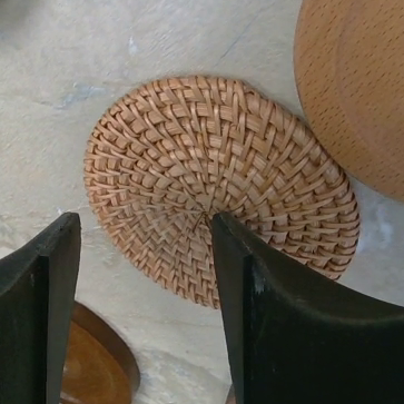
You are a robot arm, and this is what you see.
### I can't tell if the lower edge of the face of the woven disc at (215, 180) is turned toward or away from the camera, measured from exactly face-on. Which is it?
Away.

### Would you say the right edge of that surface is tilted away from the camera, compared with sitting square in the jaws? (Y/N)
N

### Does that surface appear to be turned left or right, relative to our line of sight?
Left.

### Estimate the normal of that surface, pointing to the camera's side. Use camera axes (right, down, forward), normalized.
(-0.30, 0.51, -0.80)

